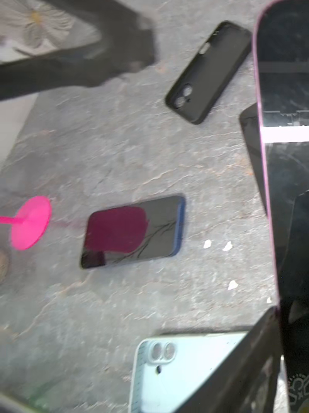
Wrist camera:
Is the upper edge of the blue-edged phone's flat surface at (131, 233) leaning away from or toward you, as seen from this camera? Away.
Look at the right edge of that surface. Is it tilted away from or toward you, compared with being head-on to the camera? Toward.
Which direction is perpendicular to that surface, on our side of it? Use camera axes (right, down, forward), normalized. (-0.79, -0.19, -0.58)
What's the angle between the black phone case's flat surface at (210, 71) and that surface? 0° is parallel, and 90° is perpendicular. 1°.
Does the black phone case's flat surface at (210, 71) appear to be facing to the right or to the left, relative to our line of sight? Left.
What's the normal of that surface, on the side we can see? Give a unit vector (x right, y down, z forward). (-0.79, -0.17, -0.59)
